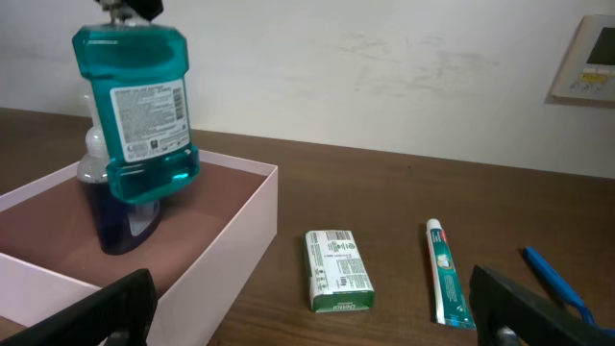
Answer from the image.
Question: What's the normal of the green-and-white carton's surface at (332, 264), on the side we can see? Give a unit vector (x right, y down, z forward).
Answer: (0.03, -0.87, -0.49)

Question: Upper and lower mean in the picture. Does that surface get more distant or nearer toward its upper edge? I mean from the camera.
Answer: More distant

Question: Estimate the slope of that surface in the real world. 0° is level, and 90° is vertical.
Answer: 2°

